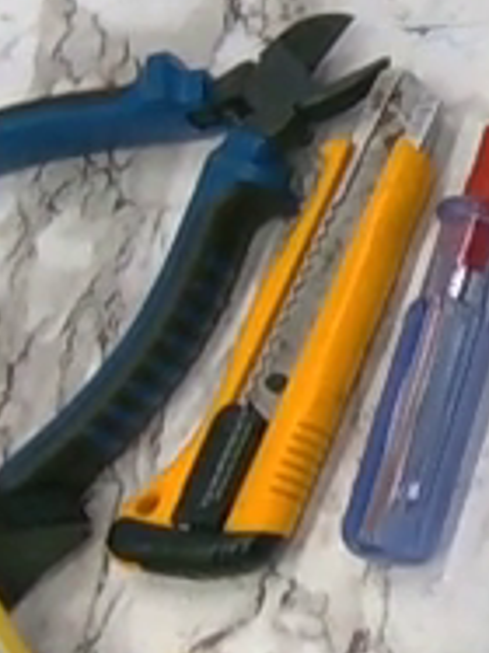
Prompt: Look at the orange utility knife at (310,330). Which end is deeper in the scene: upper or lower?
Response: The upper end.

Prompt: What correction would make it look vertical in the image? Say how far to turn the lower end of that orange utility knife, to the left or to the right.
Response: Turn it to the right by 23 degrees.

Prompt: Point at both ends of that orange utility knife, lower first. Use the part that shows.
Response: (200,588) and (417,82)

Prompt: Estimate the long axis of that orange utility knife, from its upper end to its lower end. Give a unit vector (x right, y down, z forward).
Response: x=-0.37, y=0.89, z=-0.26

